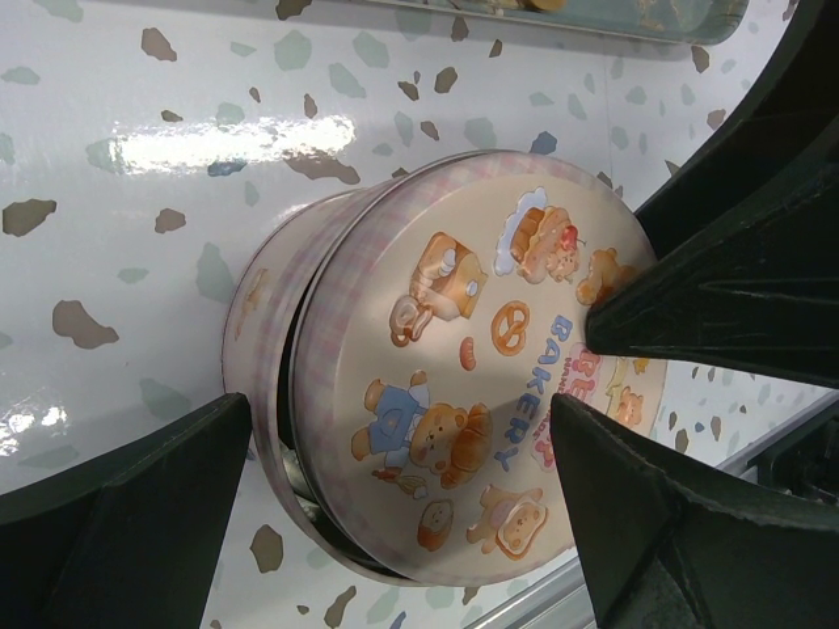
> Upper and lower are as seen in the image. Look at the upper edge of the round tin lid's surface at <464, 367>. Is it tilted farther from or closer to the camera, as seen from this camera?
Closer to the camera
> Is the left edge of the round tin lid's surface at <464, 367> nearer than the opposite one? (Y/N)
Y
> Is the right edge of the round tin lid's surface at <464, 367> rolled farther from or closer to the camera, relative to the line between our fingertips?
Farther from the camera
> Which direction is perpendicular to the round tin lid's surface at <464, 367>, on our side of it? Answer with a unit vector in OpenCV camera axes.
(0.47, 0.15, -0.87)
